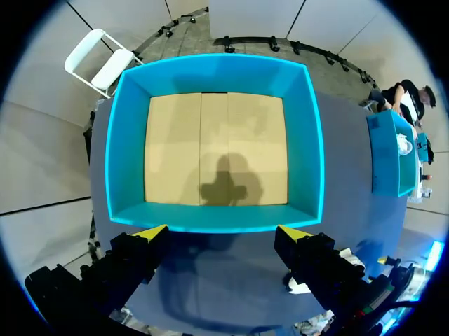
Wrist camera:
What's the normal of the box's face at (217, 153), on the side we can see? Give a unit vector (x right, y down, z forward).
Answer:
[0.02, -0.02, -1.00]
